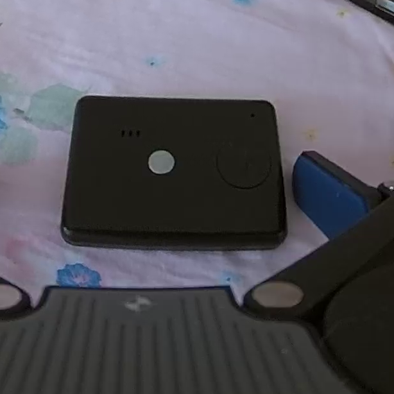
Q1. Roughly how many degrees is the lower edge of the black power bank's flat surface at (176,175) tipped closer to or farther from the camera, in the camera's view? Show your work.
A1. Normal (right, down, forward): [0.11, -0.33, -0.94]
Result: 22° closer to the camera

